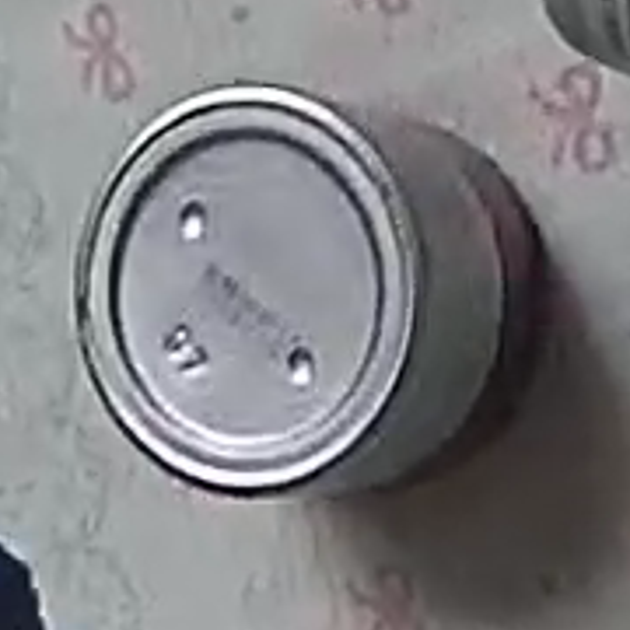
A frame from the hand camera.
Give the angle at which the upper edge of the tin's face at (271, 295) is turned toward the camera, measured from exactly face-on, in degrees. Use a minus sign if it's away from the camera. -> 0
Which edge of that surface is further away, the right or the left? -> the left edge
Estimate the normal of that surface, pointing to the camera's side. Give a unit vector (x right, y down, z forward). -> (-0.46, 0.01, -0.89)
